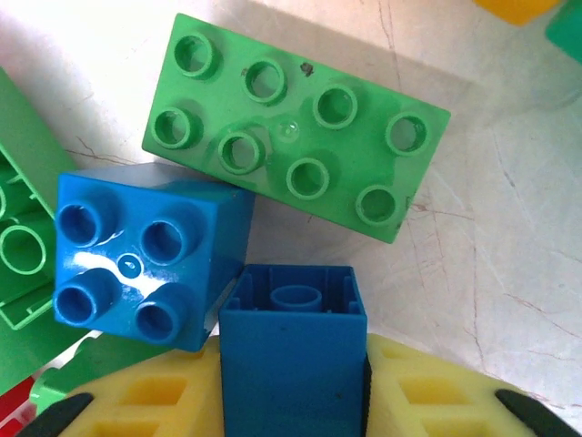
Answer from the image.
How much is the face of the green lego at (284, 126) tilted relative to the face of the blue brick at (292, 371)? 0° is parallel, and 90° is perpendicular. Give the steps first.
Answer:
Normal (right, down, forward): (-0.09, 0.21, -0.97)
Other normal: (-0.05, 0.15, -0.99)
Result: 4°
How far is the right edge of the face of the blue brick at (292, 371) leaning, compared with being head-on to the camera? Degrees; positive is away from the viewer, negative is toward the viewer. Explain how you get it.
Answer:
Normal (right, down, forward): (-0.05, 0.15, -0.99)
Result: -3
